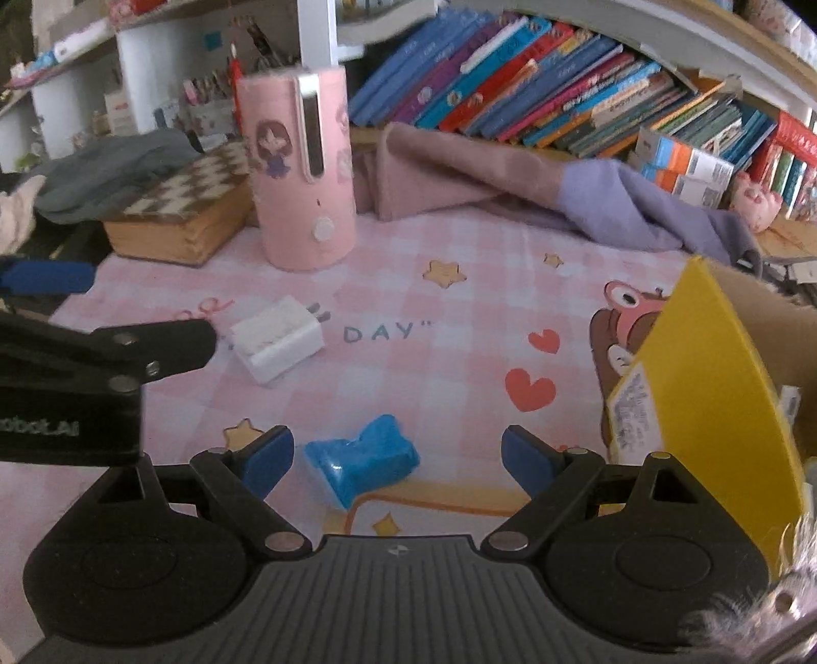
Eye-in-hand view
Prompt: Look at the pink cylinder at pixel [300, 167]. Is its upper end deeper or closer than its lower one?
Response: closer

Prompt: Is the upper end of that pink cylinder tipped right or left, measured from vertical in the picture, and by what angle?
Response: 7 deg left

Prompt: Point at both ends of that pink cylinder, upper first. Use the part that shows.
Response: [290, 67] and [315, 269]

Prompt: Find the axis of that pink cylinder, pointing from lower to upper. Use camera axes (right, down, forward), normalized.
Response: (0.03, -0.70, -0.72)

